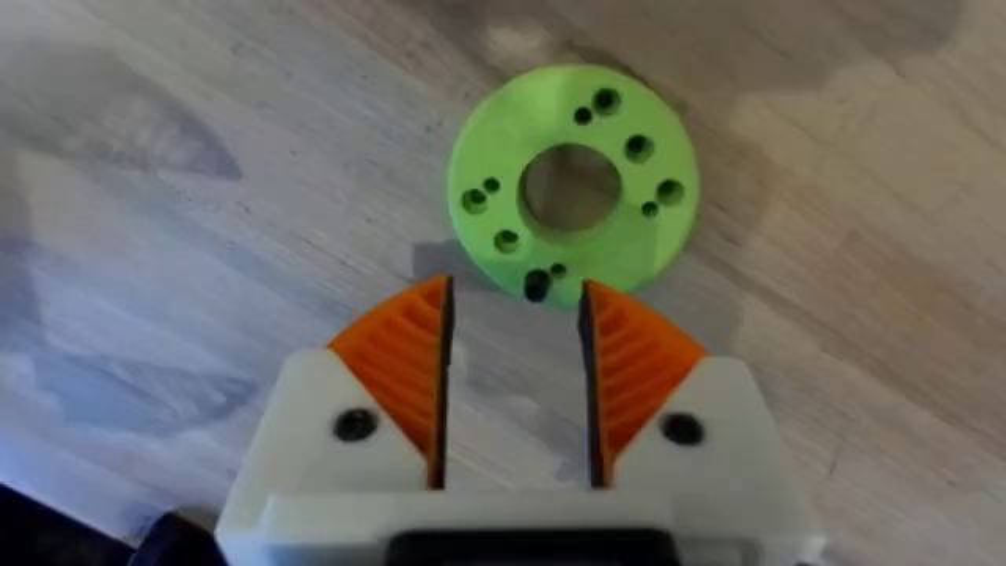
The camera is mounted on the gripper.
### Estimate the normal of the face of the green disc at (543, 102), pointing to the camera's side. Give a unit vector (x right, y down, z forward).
[-0.10, 0.40, -0.91]

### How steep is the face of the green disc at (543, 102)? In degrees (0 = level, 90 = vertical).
1°

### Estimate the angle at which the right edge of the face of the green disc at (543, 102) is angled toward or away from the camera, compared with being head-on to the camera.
toward the camera by 2°

